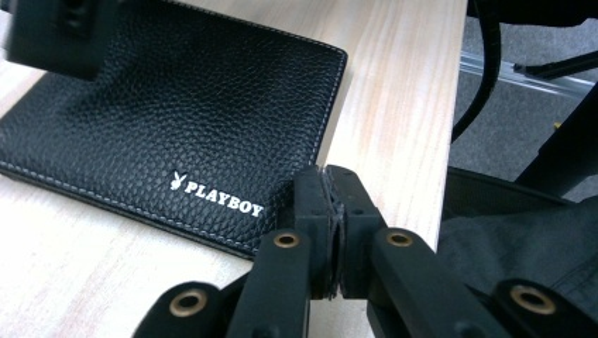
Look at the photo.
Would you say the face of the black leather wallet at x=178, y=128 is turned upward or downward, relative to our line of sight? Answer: upward
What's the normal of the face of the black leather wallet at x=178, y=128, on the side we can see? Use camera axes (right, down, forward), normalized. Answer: (0.08, -0.46, -0.89)
